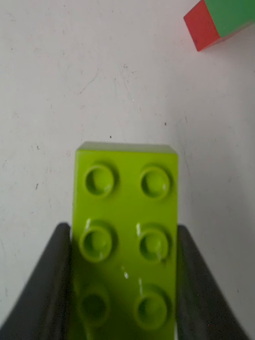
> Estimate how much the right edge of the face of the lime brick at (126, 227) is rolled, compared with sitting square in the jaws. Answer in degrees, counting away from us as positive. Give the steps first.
Normal (right, down, forward): (0.05, 0.16, -0.99)
Line between the fingertips: (1.00, 0.00, 0.02)
Result: 2
